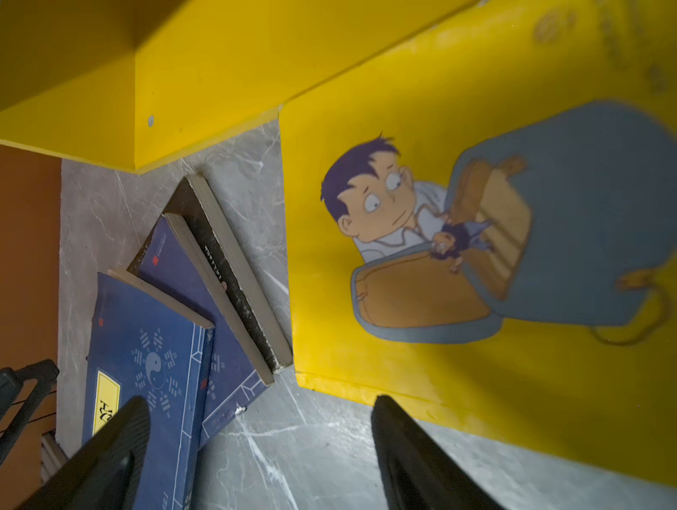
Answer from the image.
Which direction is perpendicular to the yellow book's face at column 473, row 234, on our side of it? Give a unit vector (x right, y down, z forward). x=-0.42, y=0.04, z=-0.91
